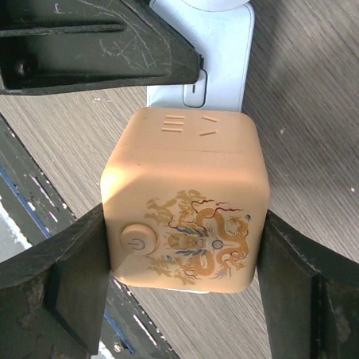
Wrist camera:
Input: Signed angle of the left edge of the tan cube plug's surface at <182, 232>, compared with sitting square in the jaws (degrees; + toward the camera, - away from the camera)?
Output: -5
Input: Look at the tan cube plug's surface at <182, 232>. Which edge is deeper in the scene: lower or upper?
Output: Lower
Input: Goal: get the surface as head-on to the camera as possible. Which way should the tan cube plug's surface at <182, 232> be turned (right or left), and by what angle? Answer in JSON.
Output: {"turn": "right", "degrees": 8}
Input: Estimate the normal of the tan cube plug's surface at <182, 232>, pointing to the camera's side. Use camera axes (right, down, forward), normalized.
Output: (-0.11, 0.50, -0.86)
